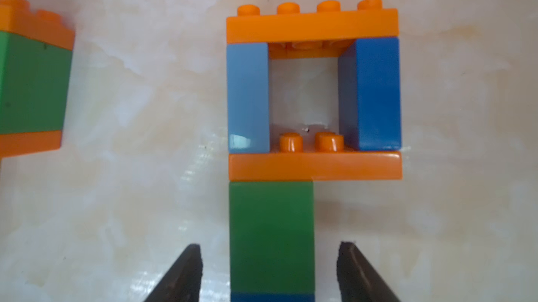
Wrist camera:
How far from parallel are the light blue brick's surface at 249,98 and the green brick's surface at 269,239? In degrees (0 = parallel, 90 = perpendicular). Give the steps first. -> Normal (right, down, forward): x=-0.05, y=0.11, z=-0.99
Other normal: x=-0.02, y=0.08, z=-1.00
Result: 3 degrees
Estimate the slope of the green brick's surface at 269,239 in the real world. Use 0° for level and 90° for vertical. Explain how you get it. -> Normal (right, down, forward): x=-0.02, y=0.08, z=-1.00
Up: x=-0.04, y=0.12, z=-0.99
Result: 3 degrees
